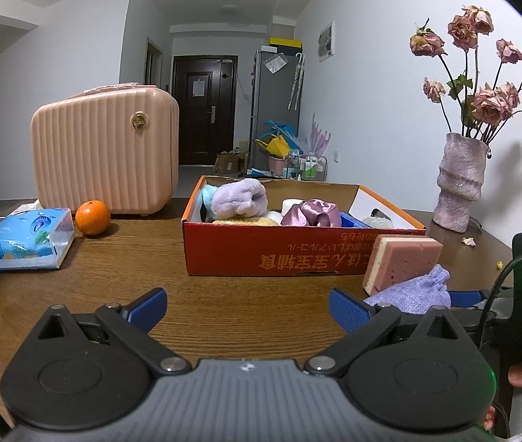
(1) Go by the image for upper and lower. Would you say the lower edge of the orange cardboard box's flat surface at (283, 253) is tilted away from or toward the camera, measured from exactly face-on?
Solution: away
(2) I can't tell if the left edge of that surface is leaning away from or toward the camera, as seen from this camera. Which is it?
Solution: toward
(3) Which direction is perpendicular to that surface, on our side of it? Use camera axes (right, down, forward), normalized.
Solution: (0.11, 0.45, -0.89)
